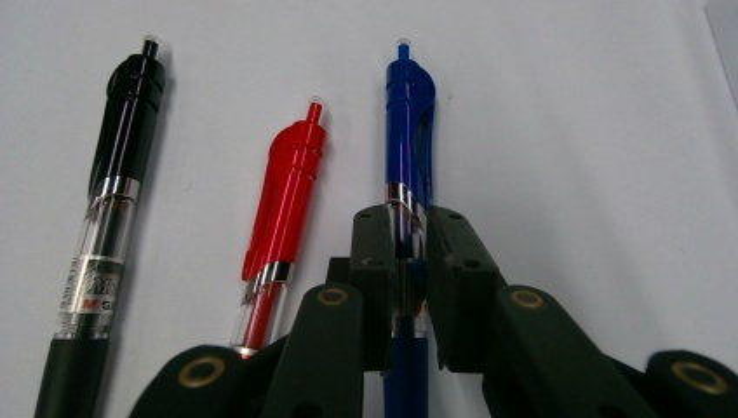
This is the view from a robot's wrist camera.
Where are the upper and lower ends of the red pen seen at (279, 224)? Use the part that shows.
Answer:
(309, 97) and (247, 358)
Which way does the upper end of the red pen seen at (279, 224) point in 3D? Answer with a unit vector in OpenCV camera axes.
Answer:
[0.17, -0.95, 0.24]
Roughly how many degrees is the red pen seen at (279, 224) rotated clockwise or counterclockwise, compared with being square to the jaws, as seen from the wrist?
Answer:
clockwise by 12 degrees
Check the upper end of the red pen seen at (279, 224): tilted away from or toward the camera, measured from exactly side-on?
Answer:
away
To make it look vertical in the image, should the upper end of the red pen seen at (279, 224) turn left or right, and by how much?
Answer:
turn it left by 13 degrees
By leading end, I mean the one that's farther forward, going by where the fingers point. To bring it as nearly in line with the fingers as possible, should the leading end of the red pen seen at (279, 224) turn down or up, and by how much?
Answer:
turn it down by 58 degrees
